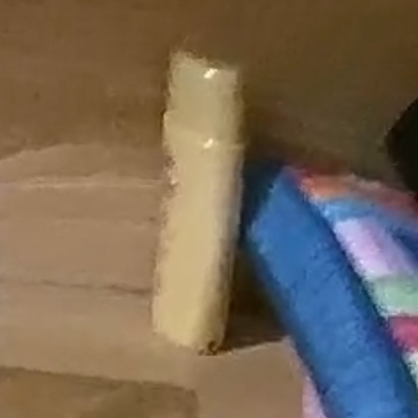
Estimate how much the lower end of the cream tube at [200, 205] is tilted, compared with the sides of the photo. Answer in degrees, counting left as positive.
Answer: 5
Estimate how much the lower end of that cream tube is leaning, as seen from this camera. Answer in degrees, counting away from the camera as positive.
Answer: 22
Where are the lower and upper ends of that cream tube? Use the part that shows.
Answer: [182, 353] and [209, 57]
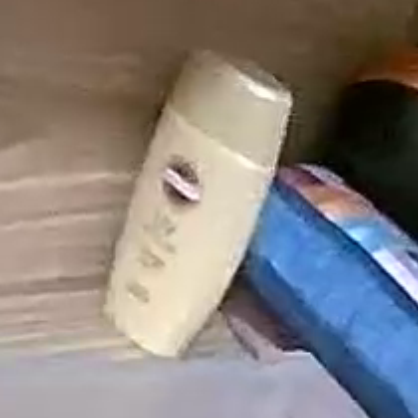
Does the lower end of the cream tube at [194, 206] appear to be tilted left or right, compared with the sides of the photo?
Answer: left
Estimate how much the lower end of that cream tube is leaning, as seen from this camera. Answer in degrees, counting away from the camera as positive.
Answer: 20
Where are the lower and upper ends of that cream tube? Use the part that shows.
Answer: [139, 350] and [242, 60]
